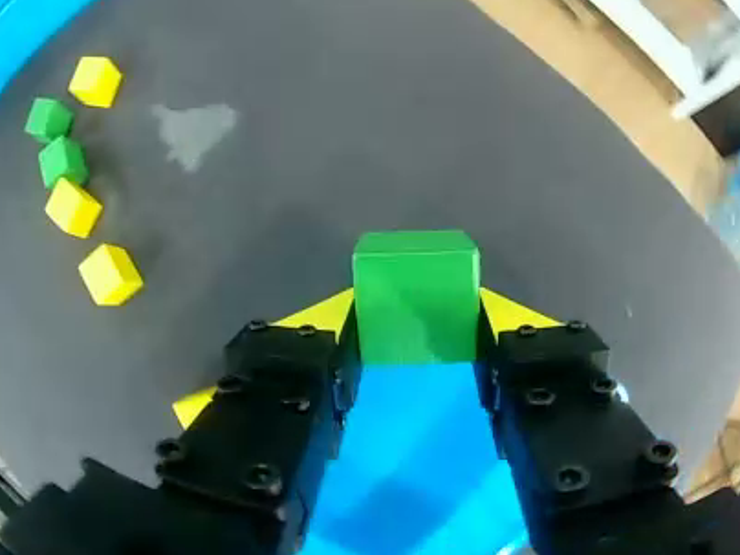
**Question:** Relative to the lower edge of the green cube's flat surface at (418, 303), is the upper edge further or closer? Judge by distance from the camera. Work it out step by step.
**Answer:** Normal (right, down, forward): [-0.11, 0.21, -0.97]
Result: Closer.

